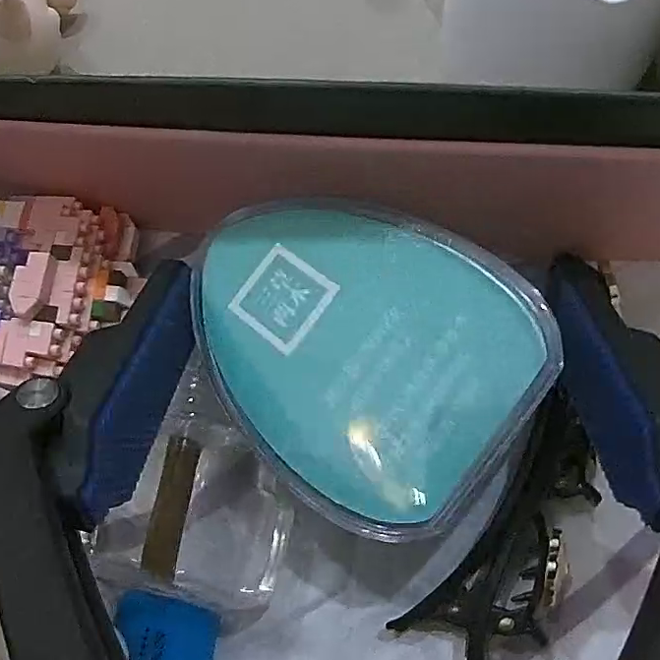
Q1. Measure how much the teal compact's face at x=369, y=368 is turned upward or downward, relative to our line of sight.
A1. upward by 15°

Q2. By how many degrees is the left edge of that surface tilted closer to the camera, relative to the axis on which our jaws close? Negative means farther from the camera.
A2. -10

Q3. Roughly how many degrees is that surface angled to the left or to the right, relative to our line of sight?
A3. to the left by 10°

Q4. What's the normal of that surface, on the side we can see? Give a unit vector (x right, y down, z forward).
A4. x=-0.23, y=-0.32, z=-0.92

